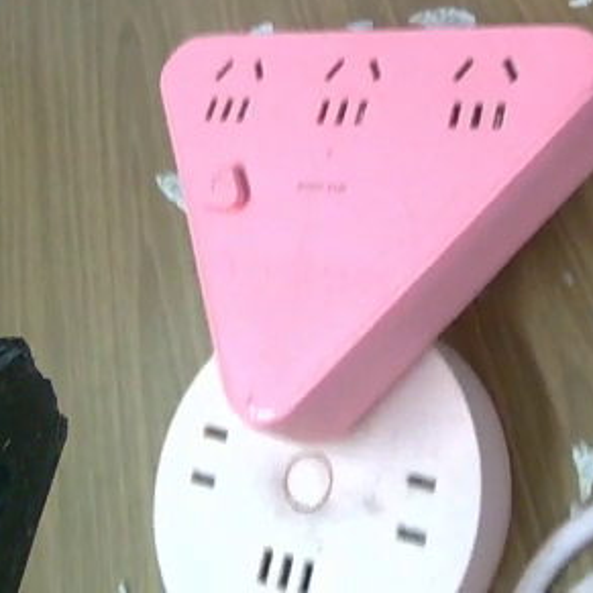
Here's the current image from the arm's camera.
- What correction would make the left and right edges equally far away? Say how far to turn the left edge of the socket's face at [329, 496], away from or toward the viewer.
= Turn it toward the viewer by 27°
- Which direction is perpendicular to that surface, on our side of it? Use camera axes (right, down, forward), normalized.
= x=-0.48, y=-0.24, z=-0.84
